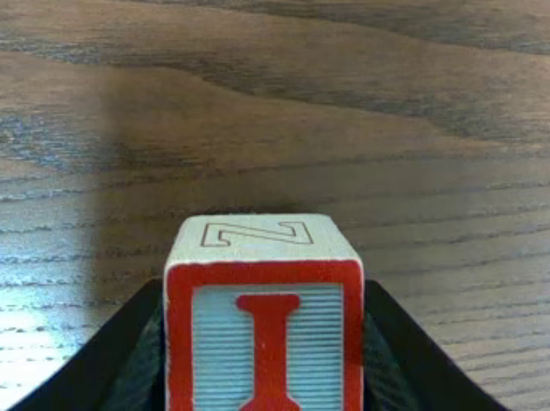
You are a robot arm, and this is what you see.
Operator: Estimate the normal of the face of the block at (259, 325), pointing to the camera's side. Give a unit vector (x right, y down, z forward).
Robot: (0.14, 0.22, -0.97)
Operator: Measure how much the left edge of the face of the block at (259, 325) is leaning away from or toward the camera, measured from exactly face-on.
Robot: toward the camera by 7°
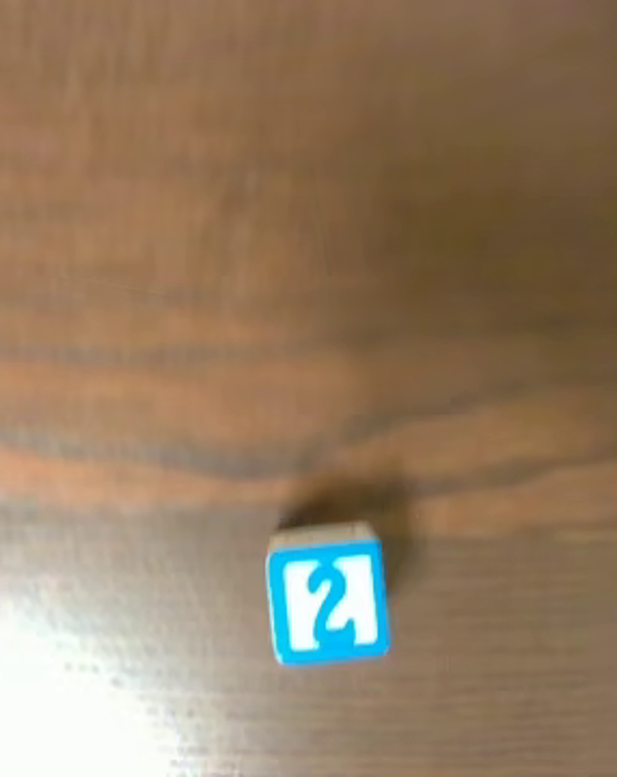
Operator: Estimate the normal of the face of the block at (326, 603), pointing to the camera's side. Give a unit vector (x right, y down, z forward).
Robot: (0.00, -0.05, -1.00)
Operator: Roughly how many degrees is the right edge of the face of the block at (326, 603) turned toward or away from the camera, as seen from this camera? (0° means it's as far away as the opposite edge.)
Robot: away from the camera by 2°
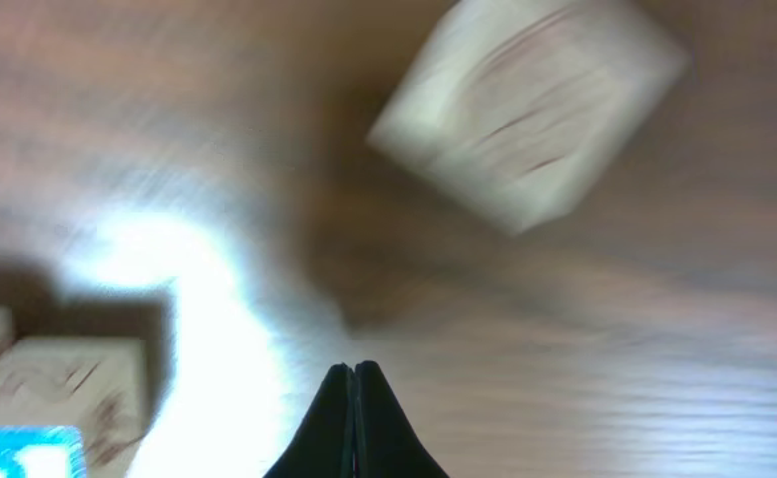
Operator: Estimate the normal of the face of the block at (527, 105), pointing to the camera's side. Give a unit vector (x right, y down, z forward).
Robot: (0.15, 0.29, -0.94)
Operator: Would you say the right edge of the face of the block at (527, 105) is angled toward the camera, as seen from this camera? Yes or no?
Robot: no
